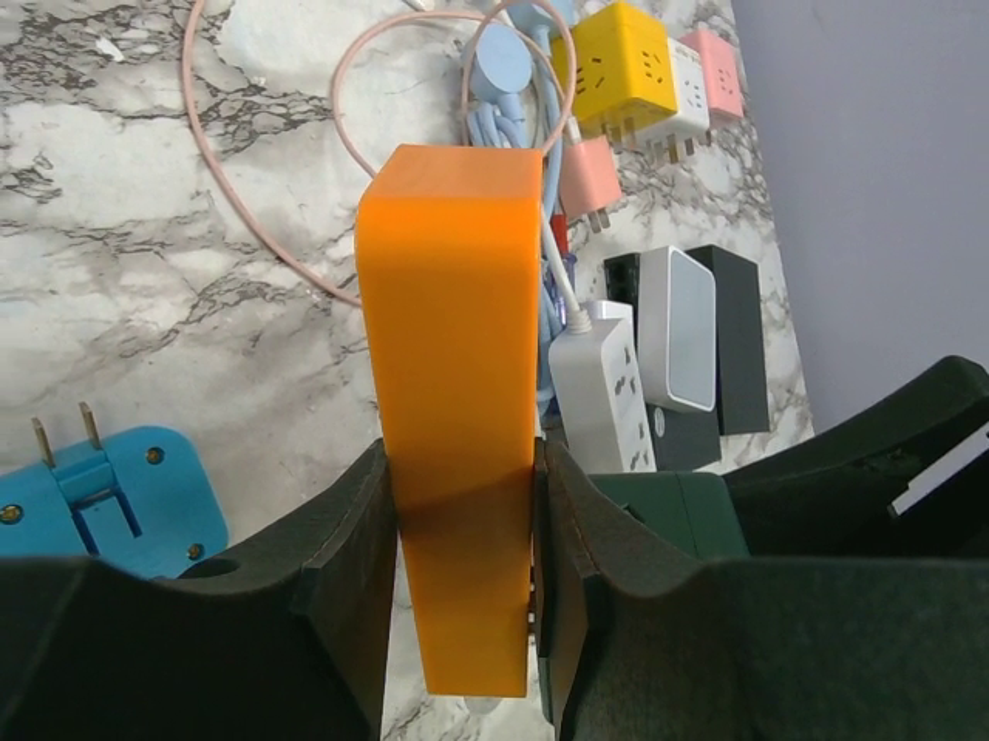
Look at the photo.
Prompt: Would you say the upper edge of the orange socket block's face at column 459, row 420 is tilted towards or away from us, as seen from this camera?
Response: towards

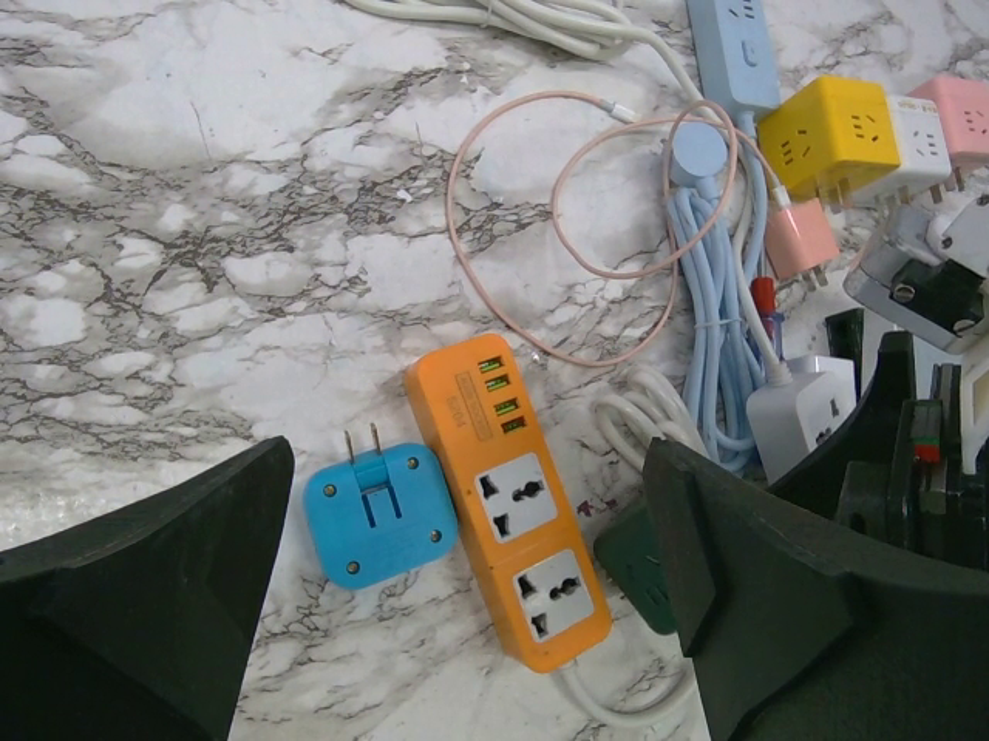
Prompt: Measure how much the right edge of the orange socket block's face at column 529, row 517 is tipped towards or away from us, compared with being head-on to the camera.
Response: away by 22 deg

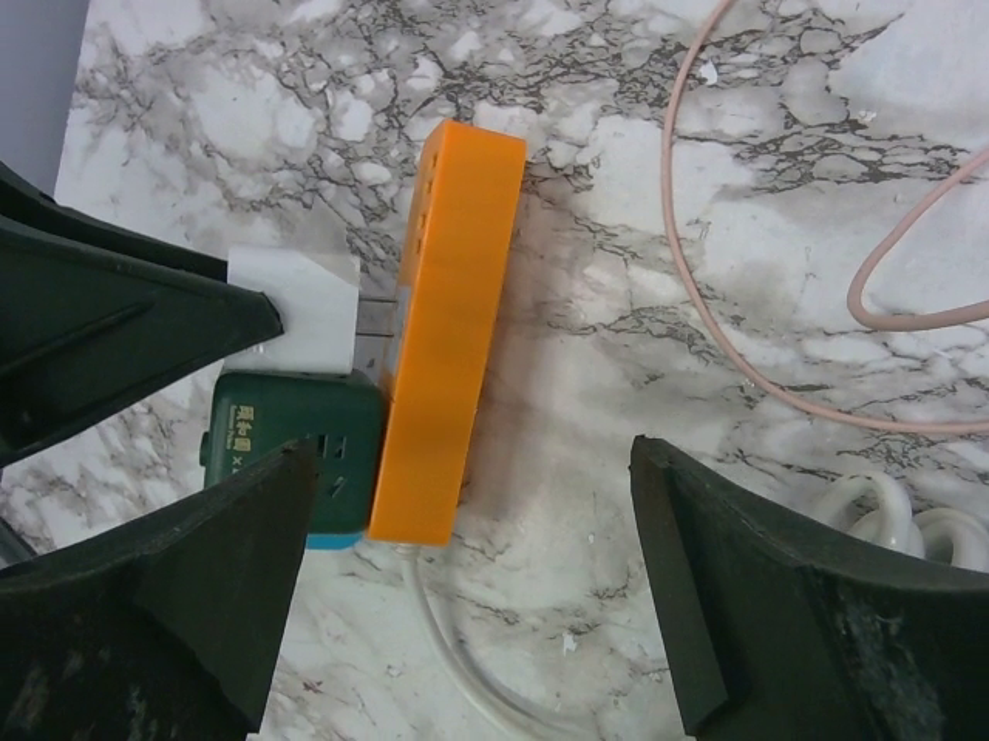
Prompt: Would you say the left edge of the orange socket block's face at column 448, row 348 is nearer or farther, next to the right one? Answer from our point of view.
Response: nearer

